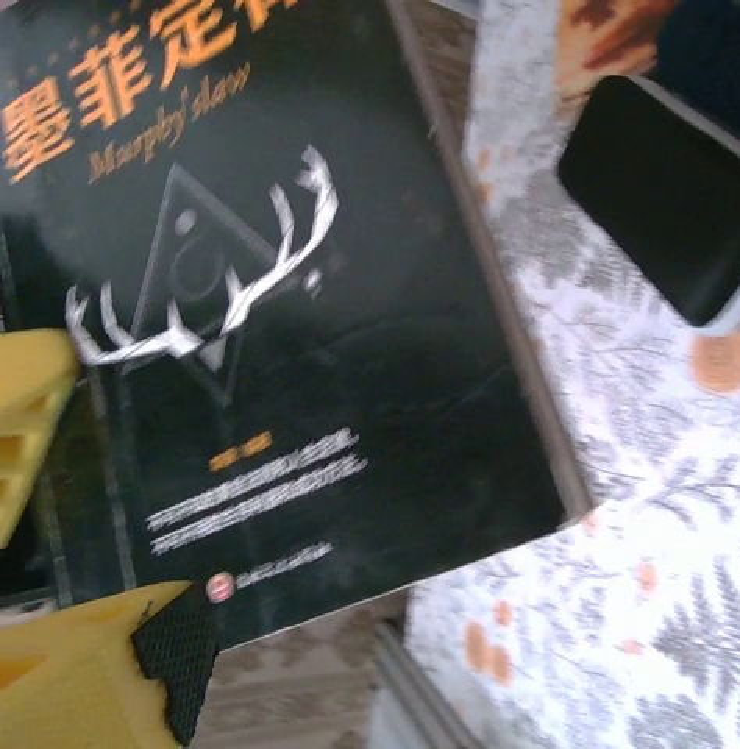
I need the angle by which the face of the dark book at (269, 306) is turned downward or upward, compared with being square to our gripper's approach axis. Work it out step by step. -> Normal (right, down, forward): (-0.53, -0.11, -0.84)
Fingers: (0.19, -0.42, 0.89)
Result: 32° up.
